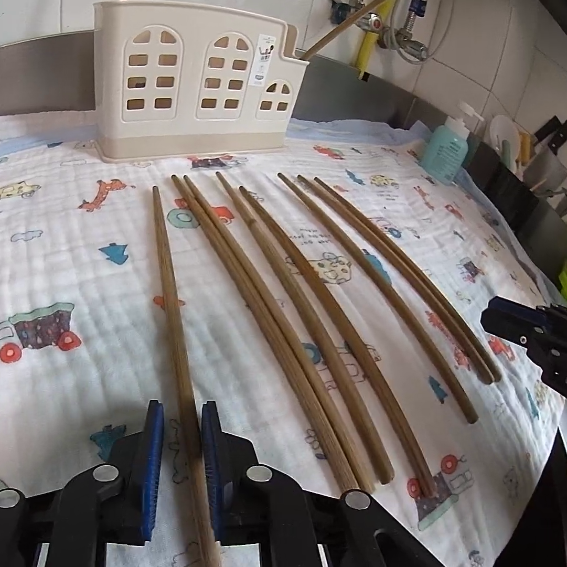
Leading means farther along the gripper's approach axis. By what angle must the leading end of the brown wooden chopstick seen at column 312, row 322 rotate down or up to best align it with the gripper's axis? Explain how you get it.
Ends: upper column 215, row 173; lower column 388, row 482
Axis, lower to upper (right, down, forward): (-0.44, -0.73, 0.52)
Fingers: (-0.31, -0.13, 0.94)
Result: Turn it 42 degrees down.

